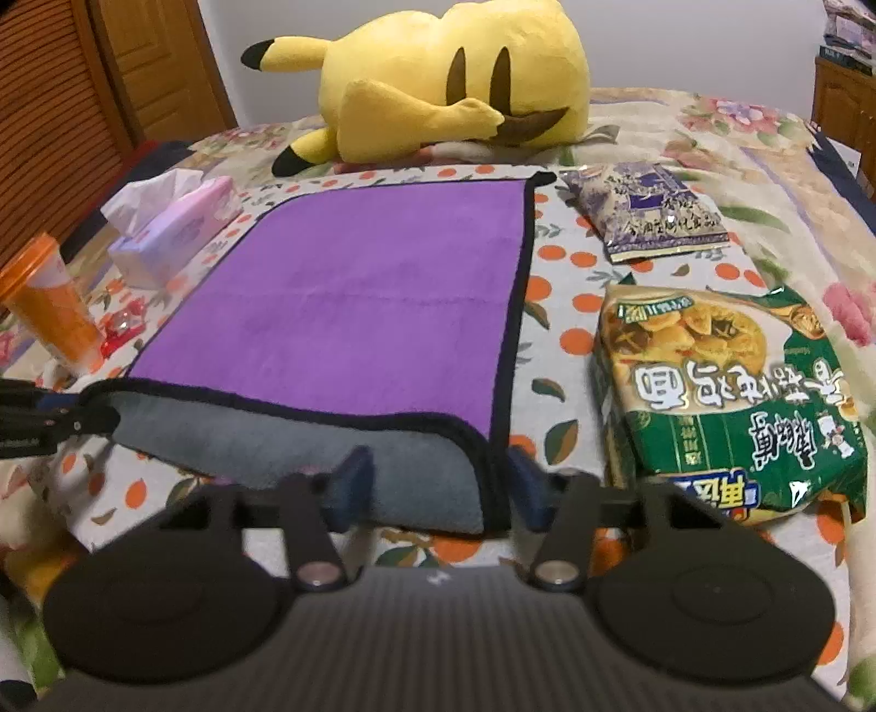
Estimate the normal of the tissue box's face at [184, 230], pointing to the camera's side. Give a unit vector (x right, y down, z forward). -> x=0.93, y=0.18, z=-0.31
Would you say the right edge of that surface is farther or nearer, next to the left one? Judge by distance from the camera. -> farther
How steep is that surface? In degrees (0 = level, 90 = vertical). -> 89 degrees
